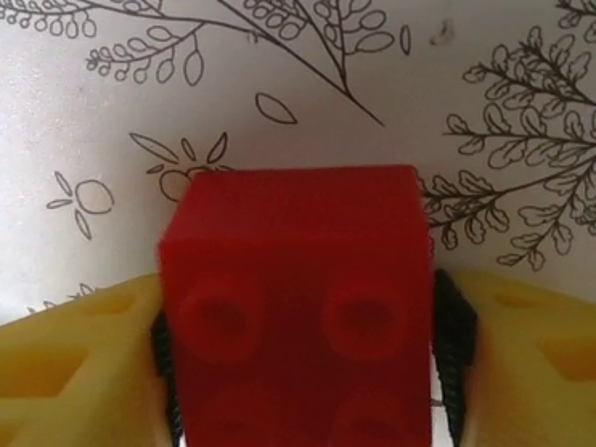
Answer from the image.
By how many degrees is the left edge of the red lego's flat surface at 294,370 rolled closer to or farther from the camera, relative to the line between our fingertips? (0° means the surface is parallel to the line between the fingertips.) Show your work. Normal (right, down, forward): x=-0.07, y=0.46, z=-0.89
Line between the fingertips: x=1.00, y=-0.02, z=-0.01
Result: Farther by 4°.
